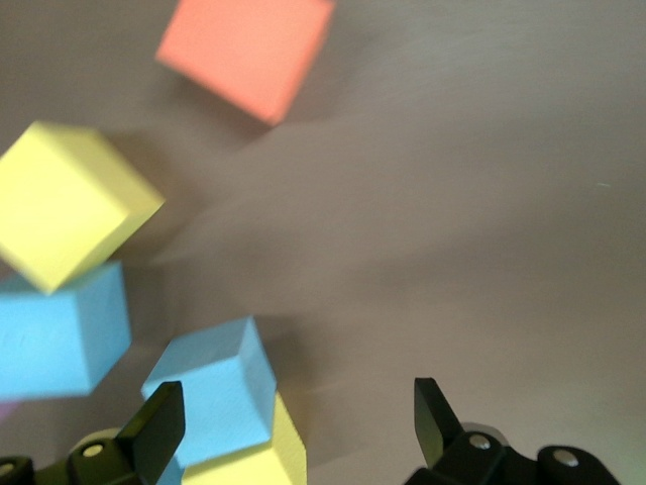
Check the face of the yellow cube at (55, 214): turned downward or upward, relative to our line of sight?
Down

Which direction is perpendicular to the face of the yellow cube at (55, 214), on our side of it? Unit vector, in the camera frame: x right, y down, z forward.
(0.07, 0.23, -0.97)

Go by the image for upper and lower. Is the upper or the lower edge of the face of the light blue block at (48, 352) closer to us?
The upper edge

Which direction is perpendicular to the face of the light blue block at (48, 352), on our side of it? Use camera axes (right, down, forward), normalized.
(0.06, 0.22, -0.97)

